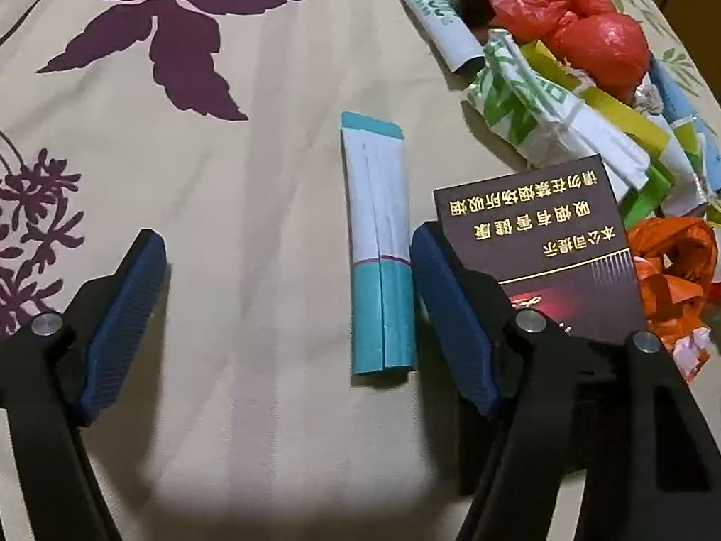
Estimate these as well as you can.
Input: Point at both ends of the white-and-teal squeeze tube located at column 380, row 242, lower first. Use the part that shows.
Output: column 381, row 373 and column 372, row 109
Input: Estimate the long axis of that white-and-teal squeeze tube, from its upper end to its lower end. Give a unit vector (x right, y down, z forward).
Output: (0.01, 0.93, -0.37)
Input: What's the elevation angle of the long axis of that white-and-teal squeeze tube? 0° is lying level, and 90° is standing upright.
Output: 2°.
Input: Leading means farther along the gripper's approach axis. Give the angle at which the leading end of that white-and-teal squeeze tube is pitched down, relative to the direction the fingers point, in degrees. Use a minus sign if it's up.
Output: -34
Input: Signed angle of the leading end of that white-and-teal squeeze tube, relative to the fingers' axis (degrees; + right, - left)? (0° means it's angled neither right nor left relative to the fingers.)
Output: 5
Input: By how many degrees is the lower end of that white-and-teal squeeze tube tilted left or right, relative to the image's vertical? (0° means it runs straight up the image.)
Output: 2° right.
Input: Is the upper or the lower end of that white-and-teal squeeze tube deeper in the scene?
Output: Upper.
